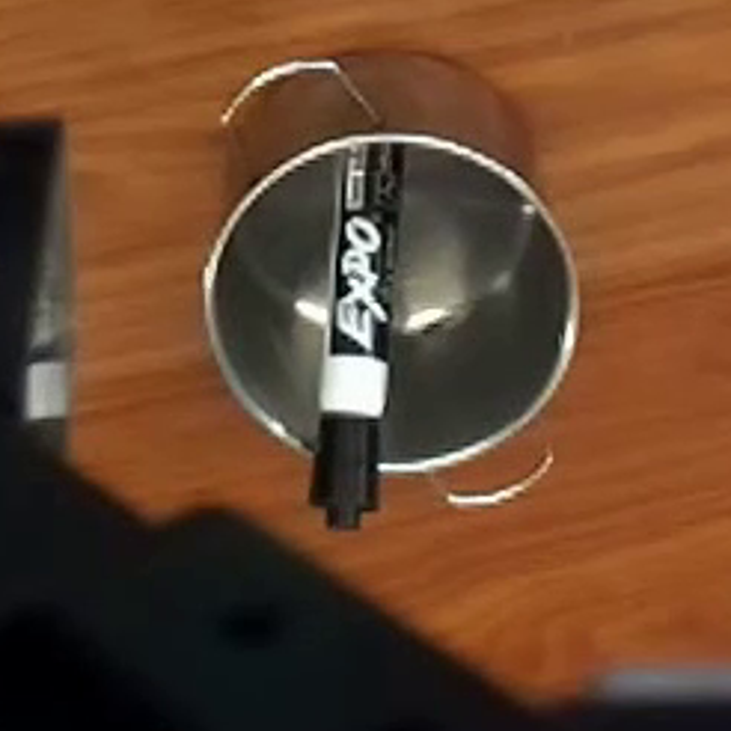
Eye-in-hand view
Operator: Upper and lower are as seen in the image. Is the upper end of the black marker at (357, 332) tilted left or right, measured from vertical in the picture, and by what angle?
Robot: 5° right.
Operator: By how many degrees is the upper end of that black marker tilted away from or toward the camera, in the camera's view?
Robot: 6° away.
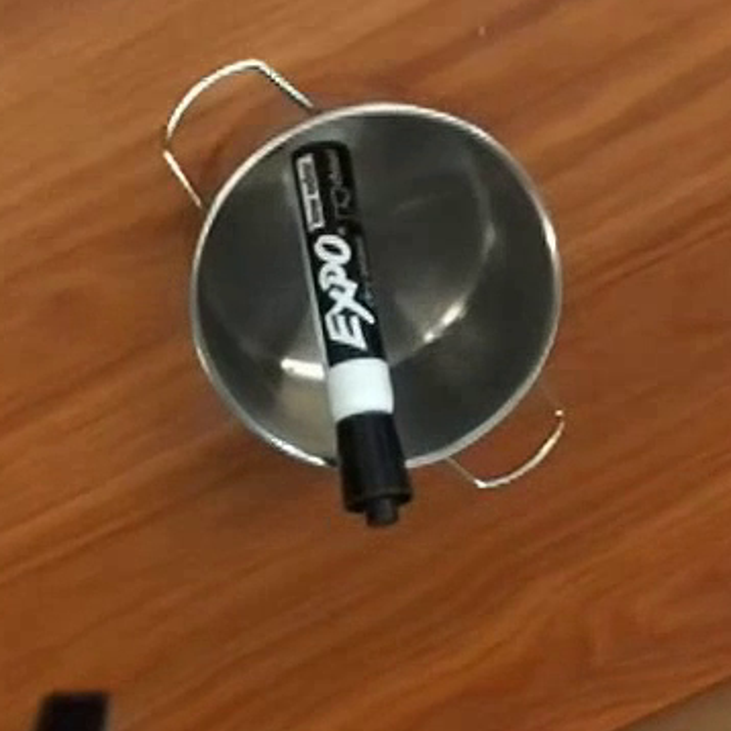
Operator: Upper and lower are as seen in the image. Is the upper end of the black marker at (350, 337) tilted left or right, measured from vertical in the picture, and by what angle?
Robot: 10° left.
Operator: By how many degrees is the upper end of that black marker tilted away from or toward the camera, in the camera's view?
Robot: 19° away.
